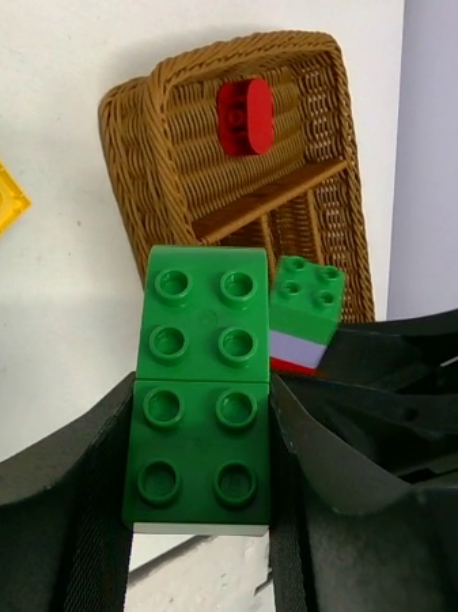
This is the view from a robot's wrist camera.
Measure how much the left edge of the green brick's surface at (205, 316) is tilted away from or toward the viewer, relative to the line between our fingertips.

1 degree toward

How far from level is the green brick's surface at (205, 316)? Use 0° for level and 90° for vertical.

58 degrees

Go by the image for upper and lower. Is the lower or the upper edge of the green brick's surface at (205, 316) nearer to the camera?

Lower

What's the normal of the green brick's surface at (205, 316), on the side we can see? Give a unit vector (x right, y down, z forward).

[0.03, -0.46, -0.89]

